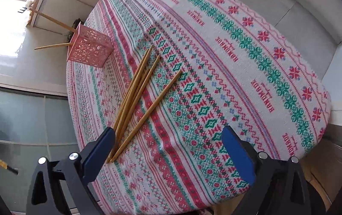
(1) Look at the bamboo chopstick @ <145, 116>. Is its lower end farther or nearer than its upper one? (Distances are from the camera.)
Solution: farther
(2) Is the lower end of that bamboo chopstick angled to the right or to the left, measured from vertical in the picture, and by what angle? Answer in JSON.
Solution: {"direction": "left", "degrees": 37}
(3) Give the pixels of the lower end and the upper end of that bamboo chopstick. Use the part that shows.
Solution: <110, 162> and <181, 70>
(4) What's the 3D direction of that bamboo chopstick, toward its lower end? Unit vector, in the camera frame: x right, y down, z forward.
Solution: [-0.60, 0.72, 0.35]
